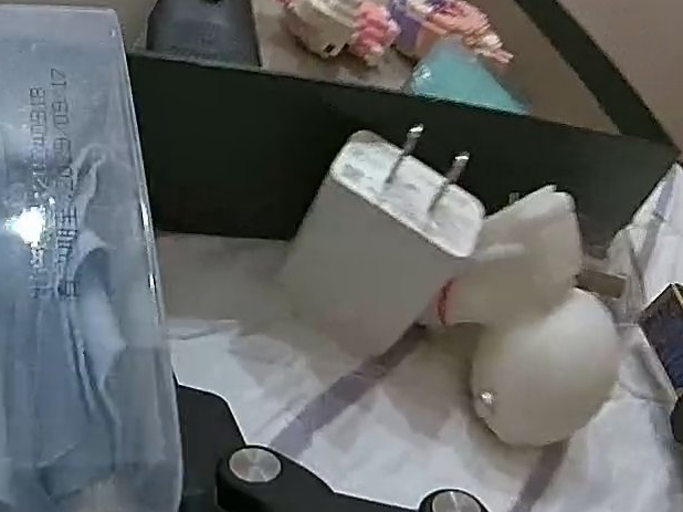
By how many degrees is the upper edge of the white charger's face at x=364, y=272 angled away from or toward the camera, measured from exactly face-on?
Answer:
41 degrees toward
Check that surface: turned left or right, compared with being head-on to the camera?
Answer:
left
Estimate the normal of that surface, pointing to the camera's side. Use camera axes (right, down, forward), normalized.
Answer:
x=-0.32, y=0.61, z=-0.72
